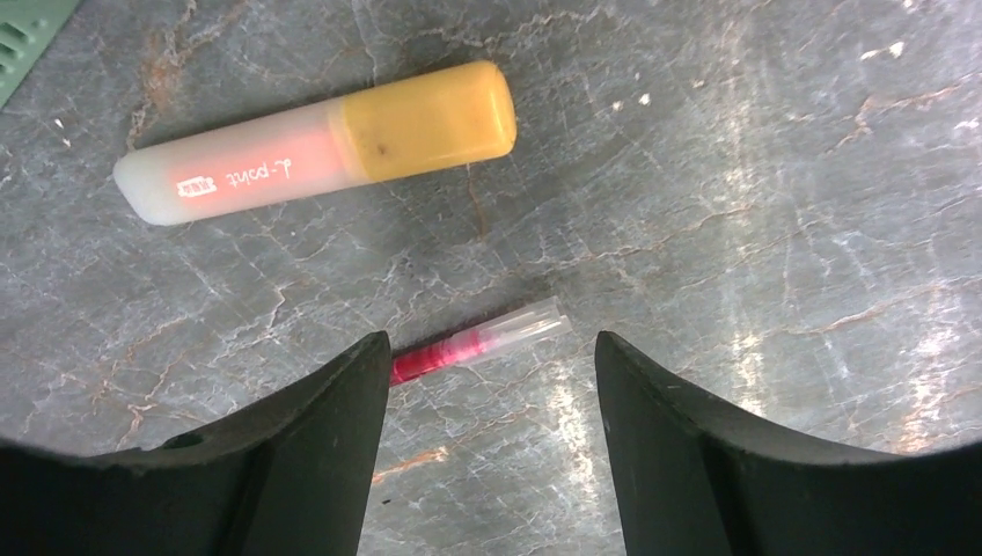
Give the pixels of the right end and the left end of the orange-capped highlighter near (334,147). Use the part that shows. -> (514,105) and (121,196)
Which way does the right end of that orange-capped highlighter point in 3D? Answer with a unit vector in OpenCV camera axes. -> x=0.96, y=-0.15, z=-0.23
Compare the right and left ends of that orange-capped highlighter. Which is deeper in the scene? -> The left end
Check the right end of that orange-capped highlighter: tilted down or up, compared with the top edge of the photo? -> Up
